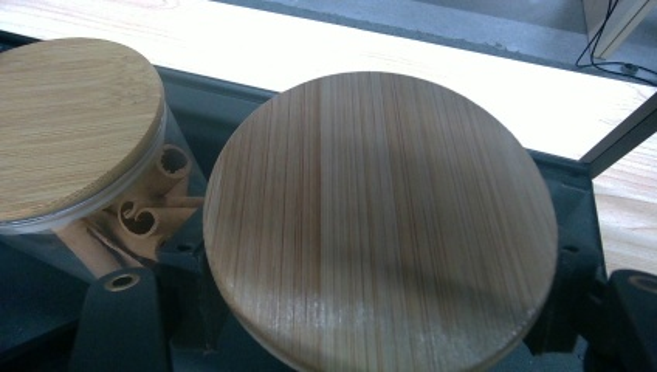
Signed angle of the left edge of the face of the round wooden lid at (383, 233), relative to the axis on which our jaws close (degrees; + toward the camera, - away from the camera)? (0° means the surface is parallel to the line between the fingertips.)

-1

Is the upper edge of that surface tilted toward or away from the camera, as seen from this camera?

away

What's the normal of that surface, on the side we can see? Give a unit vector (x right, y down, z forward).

x=-0.01, y=-0.48, z=-0.88

